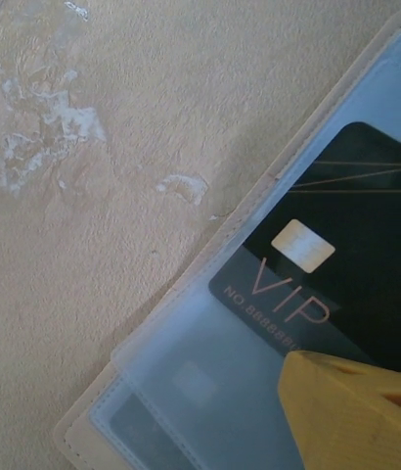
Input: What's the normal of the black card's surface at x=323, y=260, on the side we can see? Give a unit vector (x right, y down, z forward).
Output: x=-0.02, y=-0.14, z=-0.99
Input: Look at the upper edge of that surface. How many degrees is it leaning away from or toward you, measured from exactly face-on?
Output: 5 deg away
